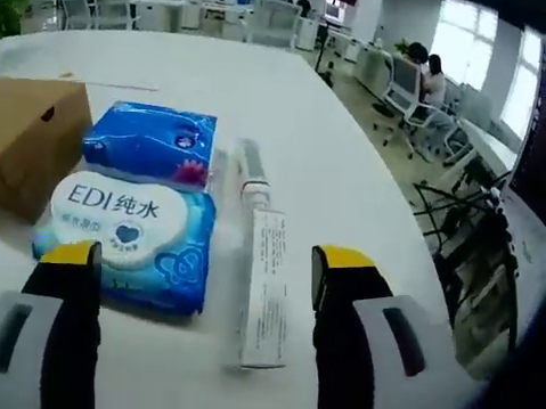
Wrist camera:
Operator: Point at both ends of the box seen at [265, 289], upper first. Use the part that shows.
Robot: [267, 208] and [257, 368]
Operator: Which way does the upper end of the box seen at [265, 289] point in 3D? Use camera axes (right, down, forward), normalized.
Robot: (-0.04, -0.77, 0.64)
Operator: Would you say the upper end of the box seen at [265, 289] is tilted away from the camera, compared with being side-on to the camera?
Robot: yes
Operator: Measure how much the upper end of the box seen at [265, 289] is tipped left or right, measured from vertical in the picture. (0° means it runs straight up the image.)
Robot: 4° right
